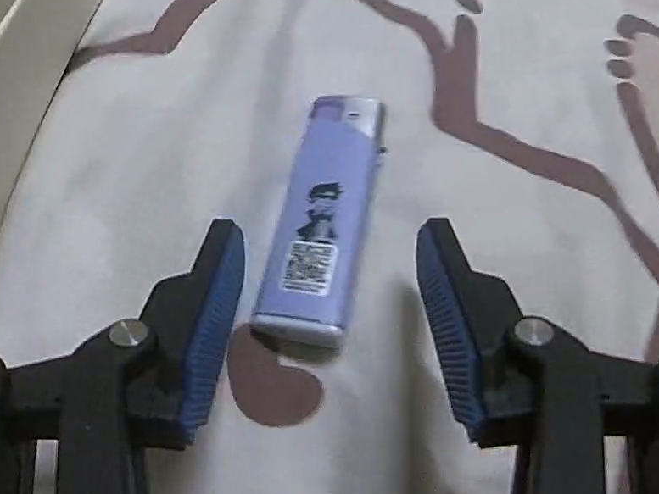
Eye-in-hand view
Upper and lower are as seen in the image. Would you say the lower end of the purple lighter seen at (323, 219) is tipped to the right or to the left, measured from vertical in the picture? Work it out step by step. Ends: lower (296, 344); upper (349, 94)
Result: left
